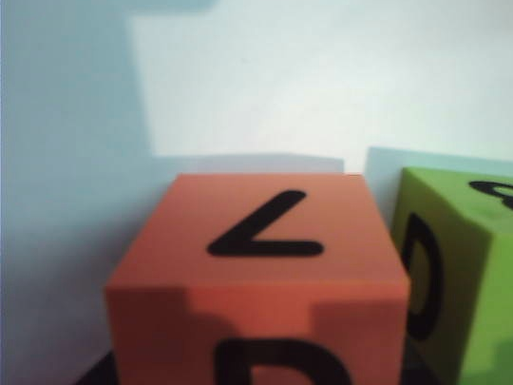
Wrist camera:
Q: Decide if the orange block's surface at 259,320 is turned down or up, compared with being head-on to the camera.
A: Down
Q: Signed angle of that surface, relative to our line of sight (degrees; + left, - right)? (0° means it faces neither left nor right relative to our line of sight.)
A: 2
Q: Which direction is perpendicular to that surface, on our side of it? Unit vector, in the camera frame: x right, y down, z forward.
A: [-0.05, 0.39, -0.92]
